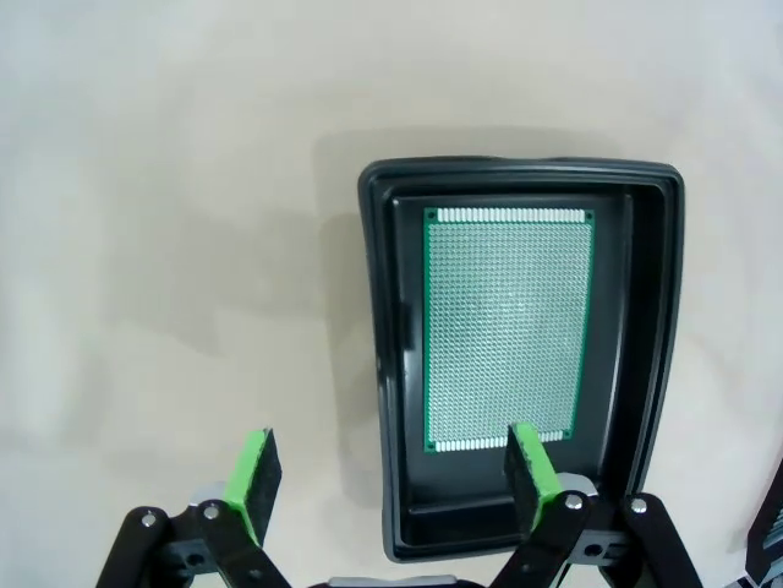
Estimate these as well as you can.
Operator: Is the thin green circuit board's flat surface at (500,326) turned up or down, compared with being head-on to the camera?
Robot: Down.
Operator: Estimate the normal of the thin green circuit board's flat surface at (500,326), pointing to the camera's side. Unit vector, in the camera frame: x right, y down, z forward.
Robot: (0.05, 0.25, -0.97)
